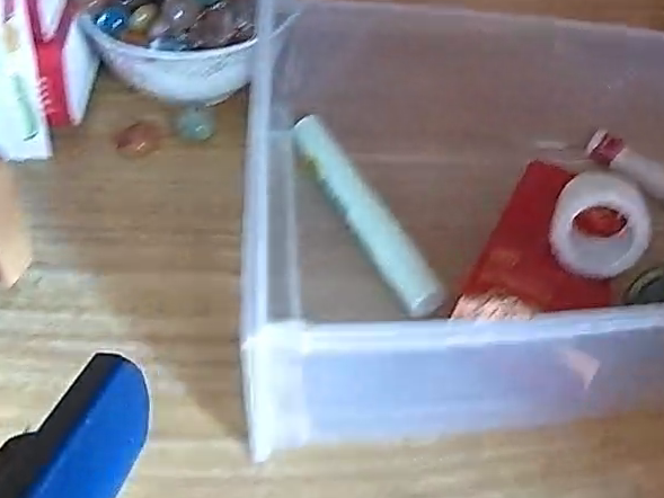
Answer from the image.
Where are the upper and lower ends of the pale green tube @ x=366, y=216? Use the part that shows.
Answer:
x=300, y=119 and x=433, y=313
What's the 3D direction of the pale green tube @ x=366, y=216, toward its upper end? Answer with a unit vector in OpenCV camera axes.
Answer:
(-0.46, -0.73, 0.50)
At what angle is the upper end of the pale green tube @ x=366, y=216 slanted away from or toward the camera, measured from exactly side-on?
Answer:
32° away from the camera
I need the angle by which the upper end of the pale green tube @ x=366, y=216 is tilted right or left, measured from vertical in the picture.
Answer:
34° left
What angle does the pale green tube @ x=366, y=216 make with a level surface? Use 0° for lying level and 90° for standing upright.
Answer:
2°
